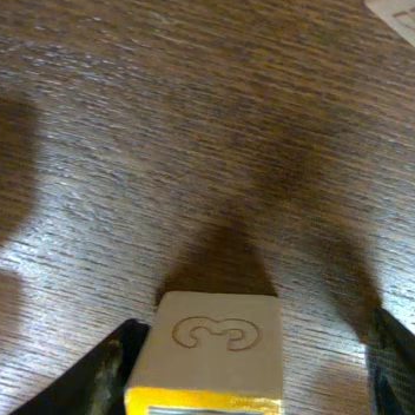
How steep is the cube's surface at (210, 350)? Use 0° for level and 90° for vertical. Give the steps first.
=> Normal (right, down, forward): x=-0.02, y=-0.91, z=-0.41
Up: x=-0.16, y=0.39, z=-0.91
Result: 89 deg
